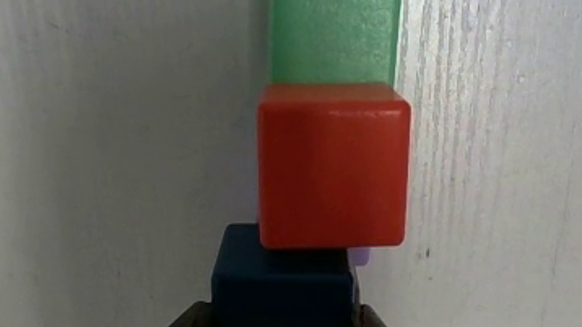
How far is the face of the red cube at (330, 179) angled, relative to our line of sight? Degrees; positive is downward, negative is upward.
12
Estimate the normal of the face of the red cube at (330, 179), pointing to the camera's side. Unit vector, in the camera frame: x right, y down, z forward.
[-0.02, 0.18, -0.98]
